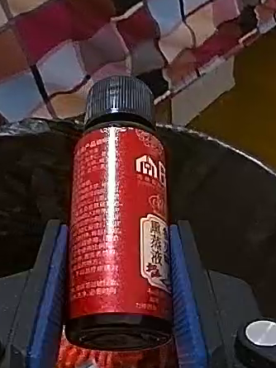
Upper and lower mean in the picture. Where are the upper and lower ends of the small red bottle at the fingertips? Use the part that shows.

<125, 76> and <113, 350>

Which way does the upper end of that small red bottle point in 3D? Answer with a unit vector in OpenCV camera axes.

(0.01, -0.83, 0.56)

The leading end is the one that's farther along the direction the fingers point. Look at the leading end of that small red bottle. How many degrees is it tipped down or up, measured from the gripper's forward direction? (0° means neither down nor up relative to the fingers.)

Up by 33°.

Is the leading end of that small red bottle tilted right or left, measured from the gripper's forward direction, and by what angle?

Right by 2°.

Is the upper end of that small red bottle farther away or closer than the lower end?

Farther away.

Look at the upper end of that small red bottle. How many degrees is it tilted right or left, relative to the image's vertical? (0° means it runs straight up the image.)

Right by 2°.

